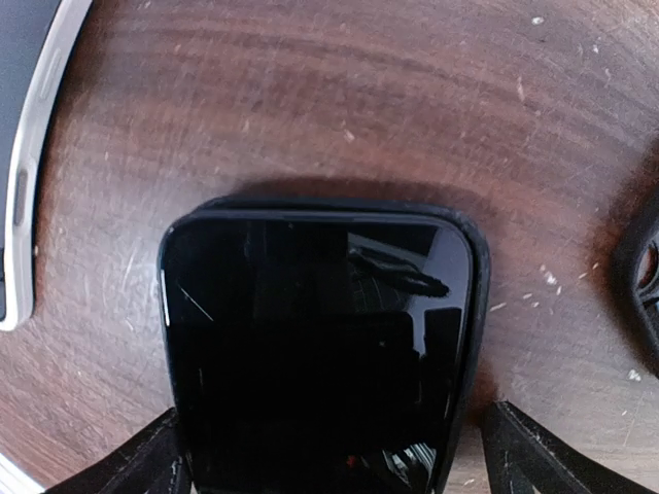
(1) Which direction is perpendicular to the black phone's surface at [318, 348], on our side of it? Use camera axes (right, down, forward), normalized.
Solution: x=0.01, y=0.14, z=-0.99
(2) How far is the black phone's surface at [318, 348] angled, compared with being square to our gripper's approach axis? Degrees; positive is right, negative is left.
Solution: 2
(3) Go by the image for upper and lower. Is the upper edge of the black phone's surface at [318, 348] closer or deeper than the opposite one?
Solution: Closer.
